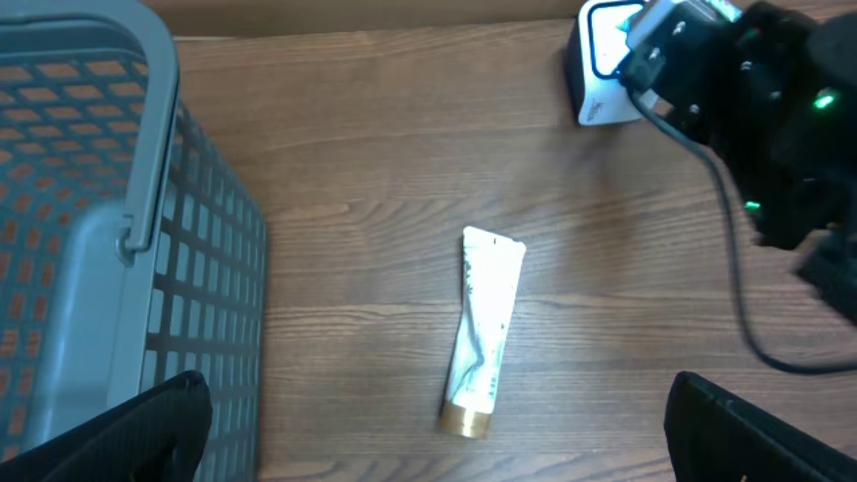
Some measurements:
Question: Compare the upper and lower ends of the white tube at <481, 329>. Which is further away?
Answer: Upper.

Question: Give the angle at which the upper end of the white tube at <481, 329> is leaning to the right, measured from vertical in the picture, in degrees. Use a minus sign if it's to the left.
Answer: 10

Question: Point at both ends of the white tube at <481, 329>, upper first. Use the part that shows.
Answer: <498, 231> and <463, 435>

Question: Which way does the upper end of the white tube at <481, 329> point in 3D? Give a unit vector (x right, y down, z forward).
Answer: x=0.21, y=-0.92, z=0.33

